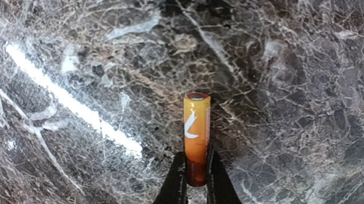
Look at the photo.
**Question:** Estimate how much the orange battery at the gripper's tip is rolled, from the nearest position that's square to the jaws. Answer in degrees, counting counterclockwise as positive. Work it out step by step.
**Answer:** Ends: upper (196, 92); lower (196, 185)
Axis, lower to upper (right, down, forward): (-0.01, -0.94, -0.34)
Fingers: (0.05, -0.64, 0.77)
Result: 0

